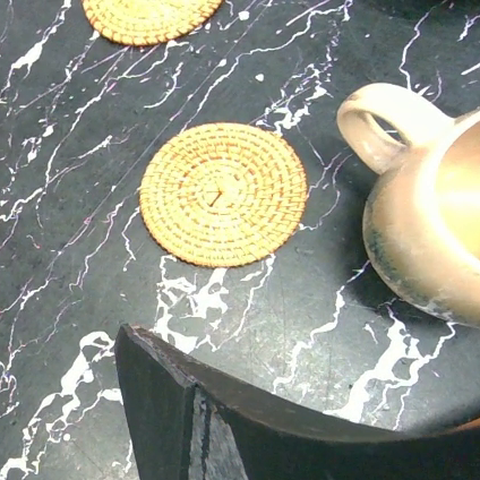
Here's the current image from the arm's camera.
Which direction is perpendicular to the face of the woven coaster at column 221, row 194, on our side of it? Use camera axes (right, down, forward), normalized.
x=0.08, y=-0.23, z=-0.97
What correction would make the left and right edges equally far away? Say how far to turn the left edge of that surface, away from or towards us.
Turn it 2° away from us
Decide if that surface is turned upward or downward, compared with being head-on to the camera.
Up
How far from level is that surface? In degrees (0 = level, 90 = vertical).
0°
